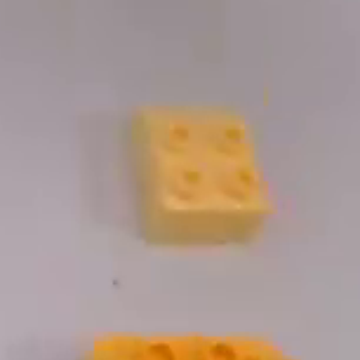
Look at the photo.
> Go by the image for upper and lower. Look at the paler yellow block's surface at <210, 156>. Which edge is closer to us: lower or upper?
The lower edge
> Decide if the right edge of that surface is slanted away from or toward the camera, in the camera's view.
Away from the camera
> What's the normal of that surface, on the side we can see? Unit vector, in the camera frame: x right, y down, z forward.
[0.21, -0.60, -0.77]
